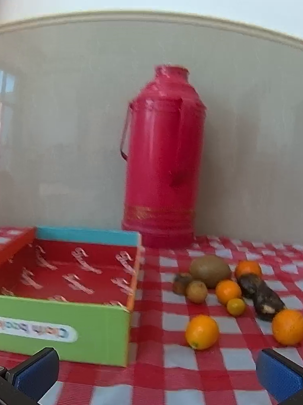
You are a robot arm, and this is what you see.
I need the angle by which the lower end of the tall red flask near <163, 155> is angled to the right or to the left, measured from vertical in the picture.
3 deg to the left
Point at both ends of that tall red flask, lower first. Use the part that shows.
<158, 247> and <168, 65>
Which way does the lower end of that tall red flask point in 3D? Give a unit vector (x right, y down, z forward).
x=-0.05, y=0.99, z=0.15
